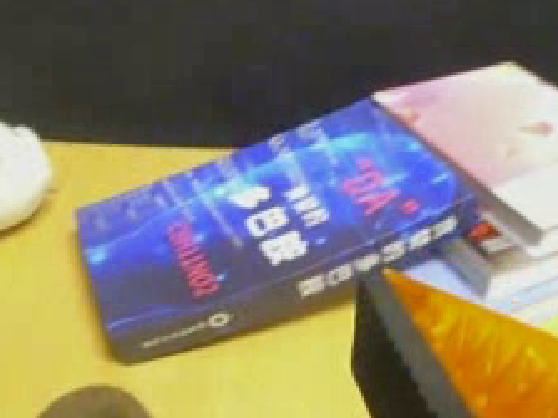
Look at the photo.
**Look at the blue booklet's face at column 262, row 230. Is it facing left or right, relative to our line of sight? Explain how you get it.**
Normal (right, down, forward): [-0.20, -0.72, -0.67]
Result: Left

